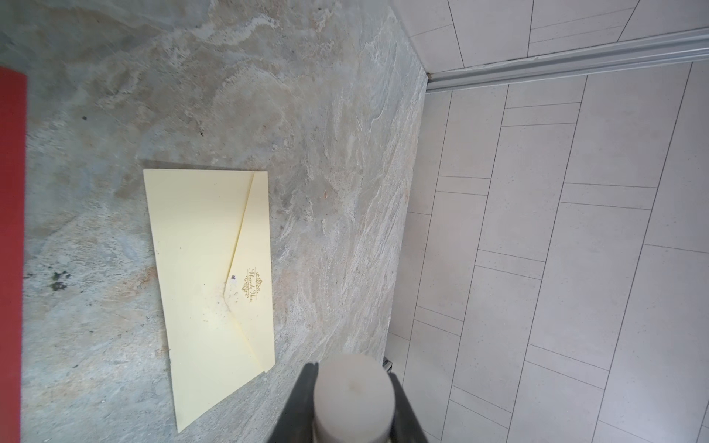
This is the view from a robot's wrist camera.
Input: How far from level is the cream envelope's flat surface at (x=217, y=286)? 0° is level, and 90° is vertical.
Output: 1°
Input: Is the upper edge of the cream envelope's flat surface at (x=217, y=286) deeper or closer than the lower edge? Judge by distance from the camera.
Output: closer
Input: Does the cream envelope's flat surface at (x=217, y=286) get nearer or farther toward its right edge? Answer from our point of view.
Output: farther
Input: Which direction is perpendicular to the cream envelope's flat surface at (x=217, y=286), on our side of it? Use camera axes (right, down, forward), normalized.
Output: (0.84, 0.14, -0.52)
